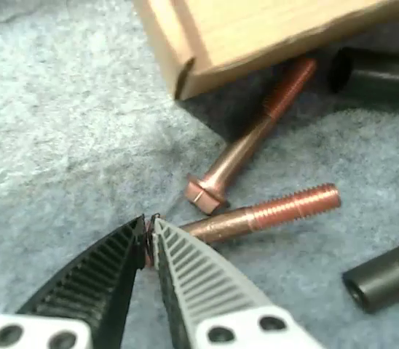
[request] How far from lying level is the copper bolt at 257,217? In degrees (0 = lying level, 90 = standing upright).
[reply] 13°.
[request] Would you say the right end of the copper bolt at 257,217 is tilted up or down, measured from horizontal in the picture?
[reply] Up.
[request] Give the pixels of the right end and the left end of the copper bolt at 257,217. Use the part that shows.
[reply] 339,194 and 184,238
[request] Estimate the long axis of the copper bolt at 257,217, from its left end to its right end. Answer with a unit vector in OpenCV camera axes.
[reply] [0.94, -0.31, -0.14]
